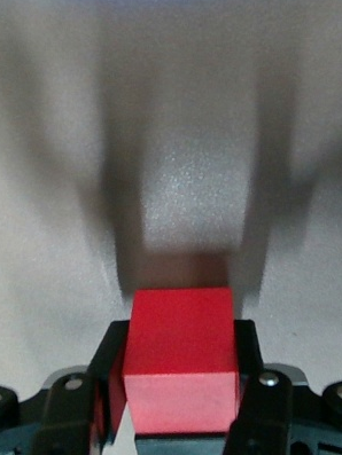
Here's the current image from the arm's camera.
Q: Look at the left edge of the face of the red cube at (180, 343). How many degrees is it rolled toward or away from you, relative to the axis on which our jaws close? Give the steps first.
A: Normal (right, down, forward): (-0.07, -0.80, -0.60)
Line between the fingertips: (1.00, -0.01, -0.08)
Result: away from me by 1°
